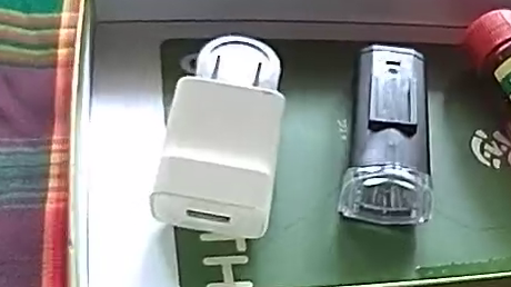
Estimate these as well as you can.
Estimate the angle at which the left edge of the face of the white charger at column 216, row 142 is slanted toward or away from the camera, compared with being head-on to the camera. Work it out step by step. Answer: Normal (right, down, forward): x=0.14, y=-0.51, z=-0.85
Result: 6° toward.
